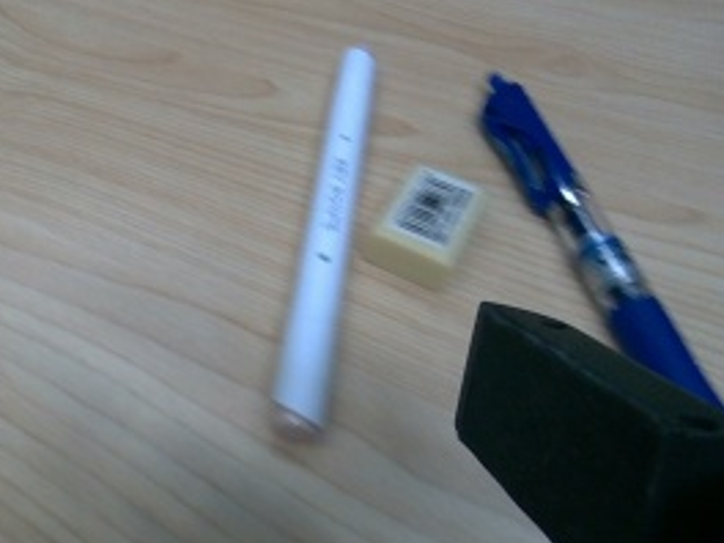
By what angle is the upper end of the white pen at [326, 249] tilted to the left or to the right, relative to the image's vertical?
to the right by 9°
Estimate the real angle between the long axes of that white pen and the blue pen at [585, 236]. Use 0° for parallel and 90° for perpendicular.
21°
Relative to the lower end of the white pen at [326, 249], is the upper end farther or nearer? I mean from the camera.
farther
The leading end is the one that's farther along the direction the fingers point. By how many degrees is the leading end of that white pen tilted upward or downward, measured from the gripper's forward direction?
upward by 40°
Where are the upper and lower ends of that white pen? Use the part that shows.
[358, 48] and [295, 436]
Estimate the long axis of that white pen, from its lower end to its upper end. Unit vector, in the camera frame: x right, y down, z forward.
[0.08, -0.79, 0.61]
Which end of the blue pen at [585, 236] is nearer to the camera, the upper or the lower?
the lower end
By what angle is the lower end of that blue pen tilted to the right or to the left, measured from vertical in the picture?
to the right by 33°
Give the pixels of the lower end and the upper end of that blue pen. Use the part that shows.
[701, 414] and [484, 80]
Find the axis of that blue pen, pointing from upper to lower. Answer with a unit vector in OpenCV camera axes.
[0.27, 0.79, -0.55]
